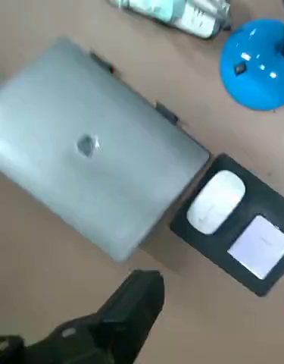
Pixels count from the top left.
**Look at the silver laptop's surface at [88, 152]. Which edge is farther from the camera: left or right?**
Left.

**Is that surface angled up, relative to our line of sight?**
Yes.

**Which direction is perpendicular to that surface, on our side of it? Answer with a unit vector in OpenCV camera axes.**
x=-0.19, y=-0.16, z=-0.97

